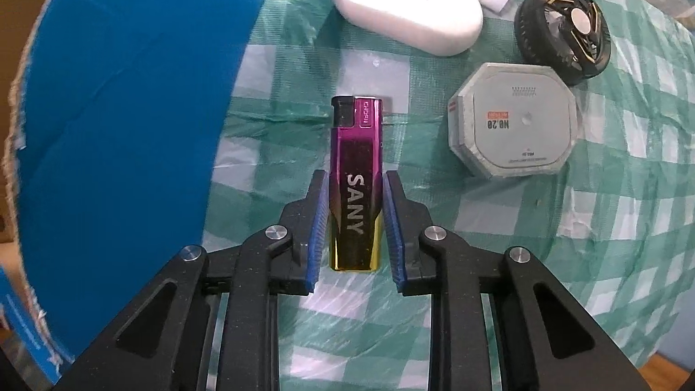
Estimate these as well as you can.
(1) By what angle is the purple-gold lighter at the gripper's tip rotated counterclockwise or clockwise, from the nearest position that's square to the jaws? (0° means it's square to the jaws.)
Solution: CW by 2 degrees
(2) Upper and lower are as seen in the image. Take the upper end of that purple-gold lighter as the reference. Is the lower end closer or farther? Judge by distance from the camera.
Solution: farther
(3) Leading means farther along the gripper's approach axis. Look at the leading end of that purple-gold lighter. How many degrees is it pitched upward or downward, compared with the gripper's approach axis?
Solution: up by 71 degrees
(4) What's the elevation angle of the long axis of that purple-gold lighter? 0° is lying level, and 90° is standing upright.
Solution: 4 degrees
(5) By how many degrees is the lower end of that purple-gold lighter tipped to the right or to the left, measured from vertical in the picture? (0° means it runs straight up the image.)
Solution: left by 2 degrees
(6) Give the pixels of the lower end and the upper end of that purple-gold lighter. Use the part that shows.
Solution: x=353, y=271 and x=359, y=96
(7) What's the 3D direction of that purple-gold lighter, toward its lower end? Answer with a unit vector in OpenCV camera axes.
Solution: x=-0.03, y=0.97, z=0.24
